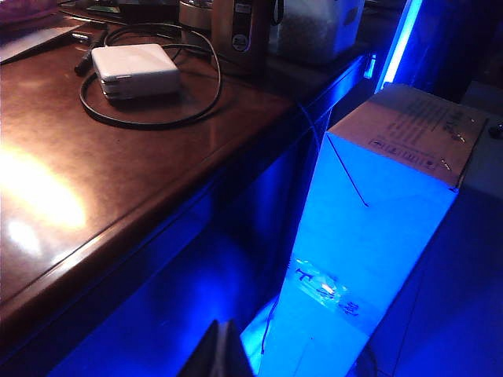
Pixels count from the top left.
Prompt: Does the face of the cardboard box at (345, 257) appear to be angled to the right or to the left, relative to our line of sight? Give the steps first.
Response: Normal (right, down, forward): x=-0.60, y=0.45, z=-0.66
Result: To the left.

